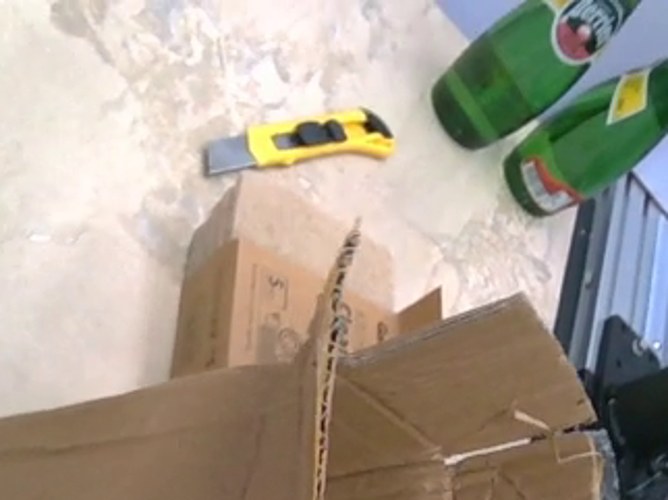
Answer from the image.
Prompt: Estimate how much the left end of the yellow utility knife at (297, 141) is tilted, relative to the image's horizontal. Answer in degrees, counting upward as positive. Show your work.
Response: Ends: left (203, 158); right (391, 124)
Result: -10

